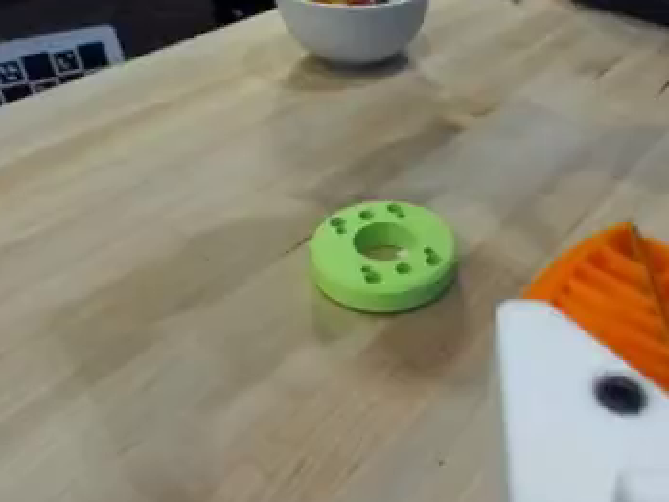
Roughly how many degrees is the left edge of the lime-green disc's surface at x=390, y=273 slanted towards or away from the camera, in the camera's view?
1 deg away
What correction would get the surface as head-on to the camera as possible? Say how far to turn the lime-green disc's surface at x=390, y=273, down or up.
turn it 48 deg down
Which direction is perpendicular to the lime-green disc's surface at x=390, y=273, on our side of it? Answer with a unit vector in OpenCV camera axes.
(-0.06, -0.77, -0.64)
